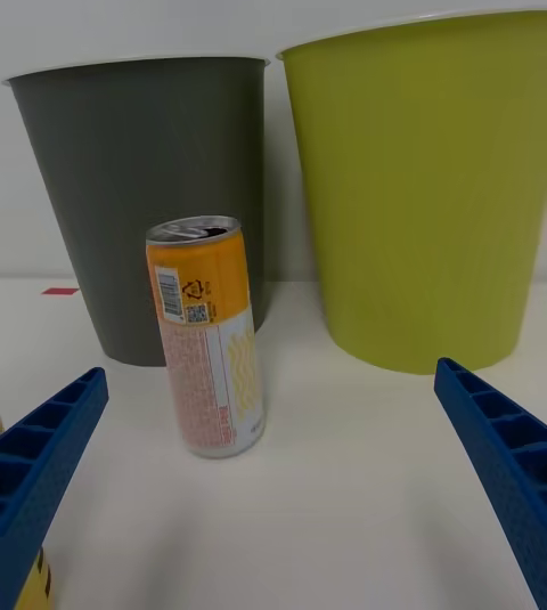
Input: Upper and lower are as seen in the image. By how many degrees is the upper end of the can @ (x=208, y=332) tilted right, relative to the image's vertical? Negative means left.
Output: -8
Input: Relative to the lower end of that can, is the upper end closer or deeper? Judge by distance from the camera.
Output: Closer.
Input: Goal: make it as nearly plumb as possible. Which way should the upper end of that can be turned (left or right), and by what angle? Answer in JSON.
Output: {"turn": "none", "degrees": 0}
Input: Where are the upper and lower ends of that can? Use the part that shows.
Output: (x=192, y=217) and (x=226, y=456)
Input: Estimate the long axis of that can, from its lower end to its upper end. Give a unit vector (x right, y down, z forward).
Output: (-0.09, -0.91, -0.40)
